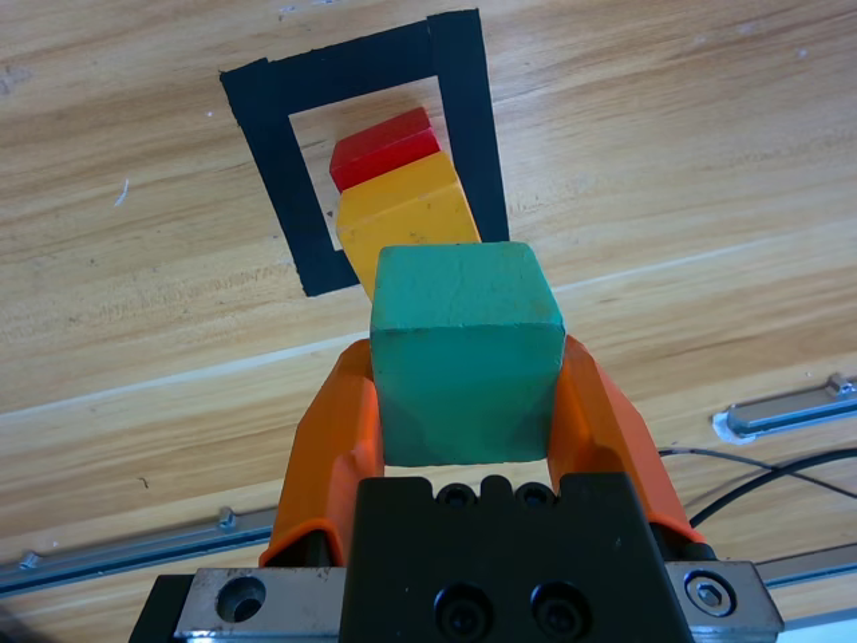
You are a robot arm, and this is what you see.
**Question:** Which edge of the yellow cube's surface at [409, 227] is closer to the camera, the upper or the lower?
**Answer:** the upper edge

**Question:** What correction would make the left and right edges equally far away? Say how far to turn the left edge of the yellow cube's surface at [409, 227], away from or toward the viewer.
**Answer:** turn it 2 degrees away from the viewer

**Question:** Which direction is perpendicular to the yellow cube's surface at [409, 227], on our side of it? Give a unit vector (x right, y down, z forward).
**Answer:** (0.06, 0.51, -0.86)

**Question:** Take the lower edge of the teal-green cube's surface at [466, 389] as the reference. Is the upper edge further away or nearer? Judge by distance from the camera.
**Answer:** nearer

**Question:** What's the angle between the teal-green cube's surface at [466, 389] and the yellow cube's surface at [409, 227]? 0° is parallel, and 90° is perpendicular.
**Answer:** 4 degrees

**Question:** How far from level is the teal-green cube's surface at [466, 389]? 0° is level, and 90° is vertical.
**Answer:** 5 degrees

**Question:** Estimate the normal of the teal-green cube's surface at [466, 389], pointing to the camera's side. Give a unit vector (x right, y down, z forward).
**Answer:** (0.01, 0.53, -0.85)

